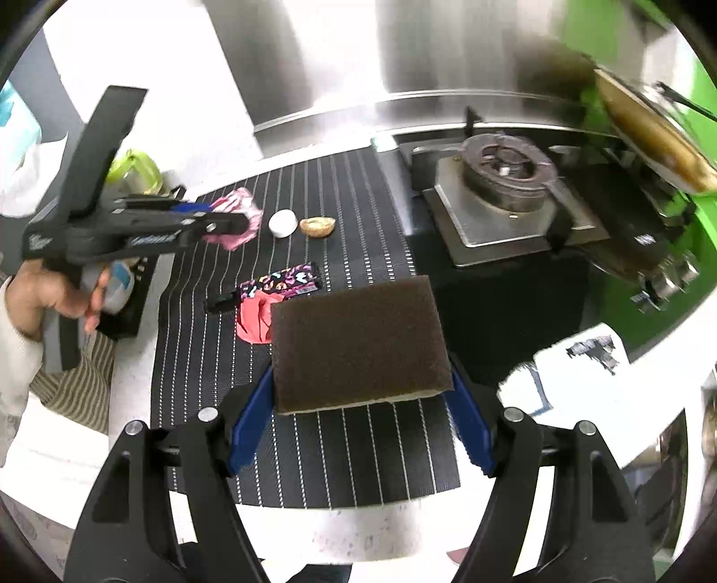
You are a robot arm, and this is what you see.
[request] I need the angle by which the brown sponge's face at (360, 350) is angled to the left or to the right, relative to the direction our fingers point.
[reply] 7° to the left.
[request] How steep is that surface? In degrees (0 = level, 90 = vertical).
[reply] 6°.
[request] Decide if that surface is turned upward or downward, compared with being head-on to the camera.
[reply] Upward.
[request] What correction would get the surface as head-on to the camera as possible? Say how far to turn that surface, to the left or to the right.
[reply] Turn it 5° to the right.
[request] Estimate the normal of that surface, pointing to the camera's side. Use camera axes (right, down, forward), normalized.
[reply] x=-0.10, y=-0.40, z=-0.91
